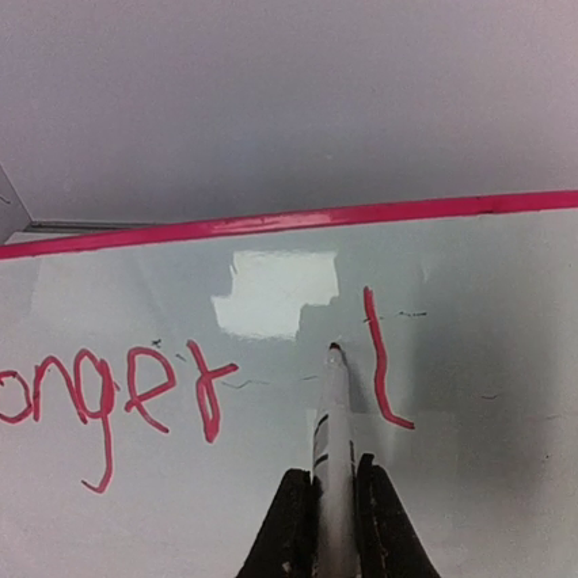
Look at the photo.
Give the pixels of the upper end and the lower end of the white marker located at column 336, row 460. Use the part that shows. column 337, row 343 and column 335, row 577
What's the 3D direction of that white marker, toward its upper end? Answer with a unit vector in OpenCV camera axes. (0.10, -0.26, 0.96)
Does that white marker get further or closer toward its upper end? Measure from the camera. further
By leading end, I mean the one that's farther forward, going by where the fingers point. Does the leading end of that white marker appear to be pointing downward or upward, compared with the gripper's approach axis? down
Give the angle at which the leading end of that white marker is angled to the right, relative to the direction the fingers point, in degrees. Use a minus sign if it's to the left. 1
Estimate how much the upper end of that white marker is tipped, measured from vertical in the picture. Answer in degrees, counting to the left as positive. 0
